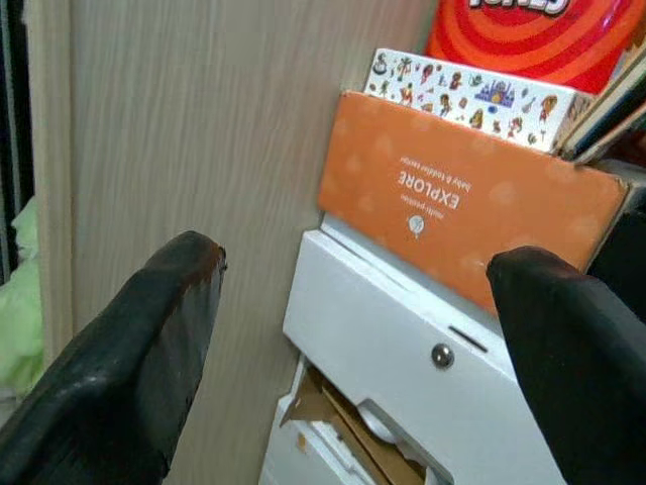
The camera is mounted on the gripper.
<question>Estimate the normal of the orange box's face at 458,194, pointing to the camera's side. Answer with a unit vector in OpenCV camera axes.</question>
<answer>x=-0.70, y=0.17, z=-0.70</answer>
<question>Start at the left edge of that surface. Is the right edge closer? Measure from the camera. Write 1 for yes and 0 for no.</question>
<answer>1</answer>
